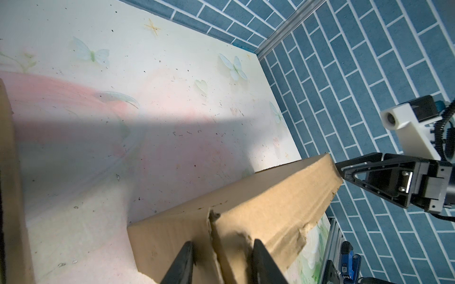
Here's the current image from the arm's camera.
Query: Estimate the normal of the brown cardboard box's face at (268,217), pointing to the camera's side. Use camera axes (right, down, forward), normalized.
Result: x=0.69, y=-0.33, z=-0.65
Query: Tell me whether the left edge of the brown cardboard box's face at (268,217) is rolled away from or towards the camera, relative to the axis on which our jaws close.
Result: Towards the camera
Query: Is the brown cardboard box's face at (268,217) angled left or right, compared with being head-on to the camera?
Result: Right
